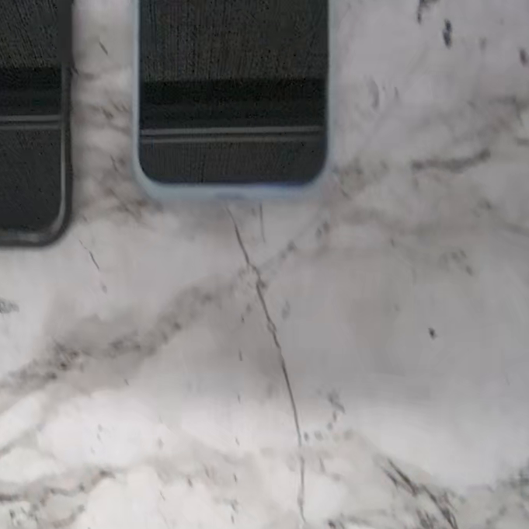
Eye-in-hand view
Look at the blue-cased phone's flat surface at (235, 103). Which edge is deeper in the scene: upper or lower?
upper
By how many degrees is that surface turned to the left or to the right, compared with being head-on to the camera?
7 degrees right
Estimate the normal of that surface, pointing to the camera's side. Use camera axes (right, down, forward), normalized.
(0.18, -0.28, -0.94)
